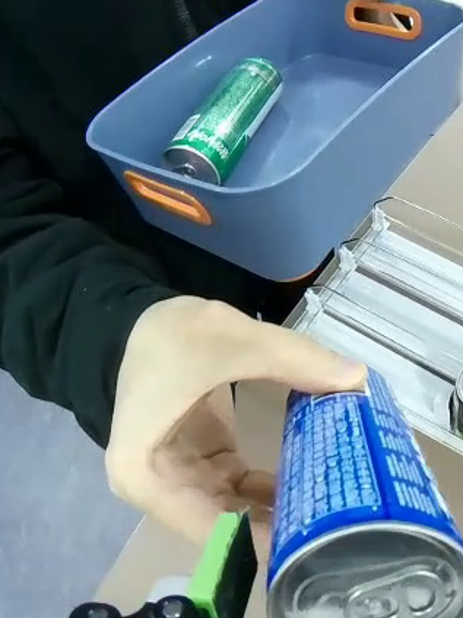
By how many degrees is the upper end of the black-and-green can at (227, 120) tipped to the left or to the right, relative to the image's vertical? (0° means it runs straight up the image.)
36° to the right.

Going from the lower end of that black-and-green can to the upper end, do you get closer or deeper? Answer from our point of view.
Deeper.

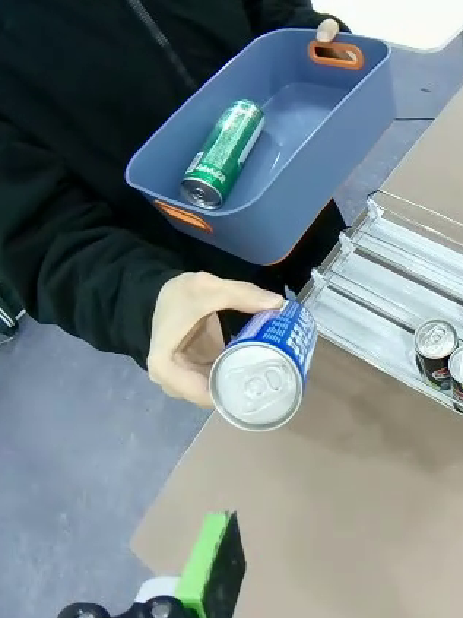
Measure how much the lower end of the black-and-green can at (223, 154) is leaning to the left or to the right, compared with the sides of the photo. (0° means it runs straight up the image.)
31° to the left.

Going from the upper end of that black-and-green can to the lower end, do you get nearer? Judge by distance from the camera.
Yes.

